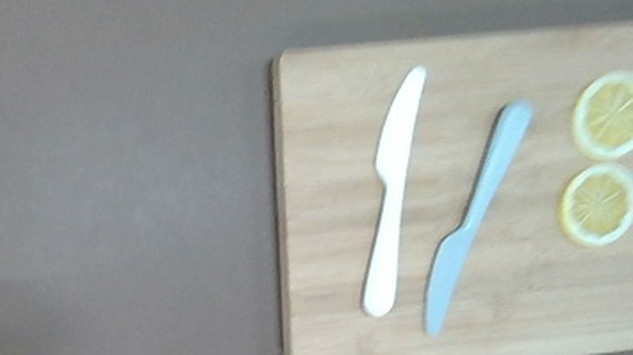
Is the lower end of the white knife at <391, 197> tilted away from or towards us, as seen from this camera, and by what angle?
Towards us by 7°
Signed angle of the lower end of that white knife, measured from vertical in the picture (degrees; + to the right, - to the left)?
-7
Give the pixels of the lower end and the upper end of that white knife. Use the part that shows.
<377, 316> and <407, 67>
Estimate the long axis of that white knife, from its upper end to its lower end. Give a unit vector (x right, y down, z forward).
[-0.06, 0.99, -0.14]
